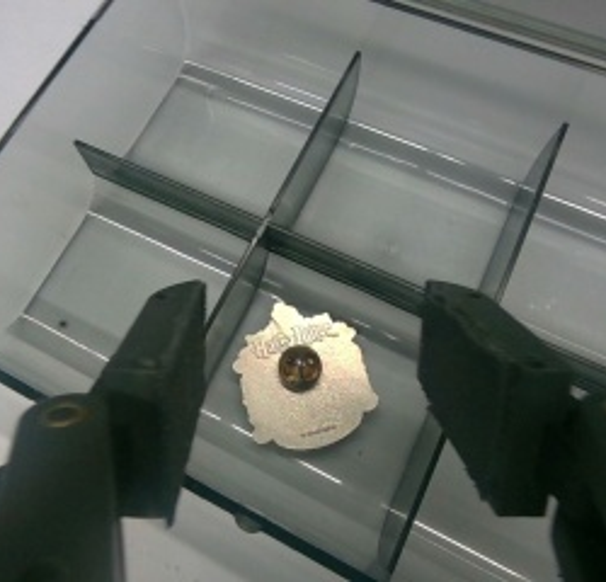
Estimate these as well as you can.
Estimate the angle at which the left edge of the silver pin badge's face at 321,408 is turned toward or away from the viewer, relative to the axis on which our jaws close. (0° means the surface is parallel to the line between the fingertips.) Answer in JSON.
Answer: {"direction": "away", "degrees": 5}
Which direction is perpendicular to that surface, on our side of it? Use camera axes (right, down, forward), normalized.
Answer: (-0.02, -0.32, -0.95)
